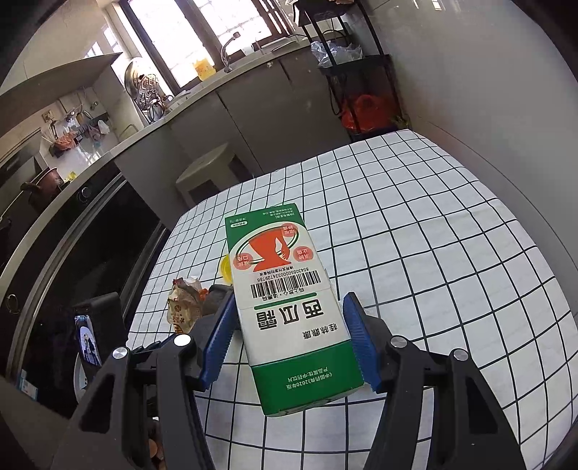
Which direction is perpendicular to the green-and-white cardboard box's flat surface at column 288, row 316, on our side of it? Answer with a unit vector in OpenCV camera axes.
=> x=0.01, y=-0.63, z=-0.77
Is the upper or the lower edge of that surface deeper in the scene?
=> The upper edge
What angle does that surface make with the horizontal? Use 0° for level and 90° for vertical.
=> 26 degrees
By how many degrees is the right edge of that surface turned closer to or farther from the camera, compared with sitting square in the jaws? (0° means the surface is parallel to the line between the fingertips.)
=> Farther from the camera by 1 degree
